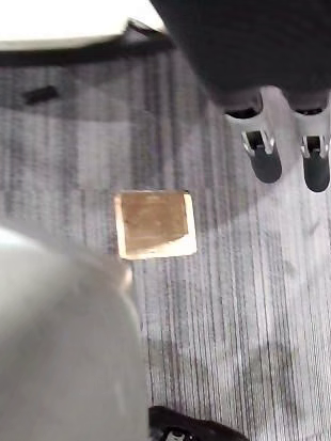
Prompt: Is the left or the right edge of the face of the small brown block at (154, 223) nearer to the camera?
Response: Right.

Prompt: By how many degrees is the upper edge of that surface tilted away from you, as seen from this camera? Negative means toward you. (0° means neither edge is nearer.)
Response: 12

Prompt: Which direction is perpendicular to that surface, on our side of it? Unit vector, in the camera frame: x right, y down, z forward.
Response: x=-0.19, y=-0.21, z=-0.96

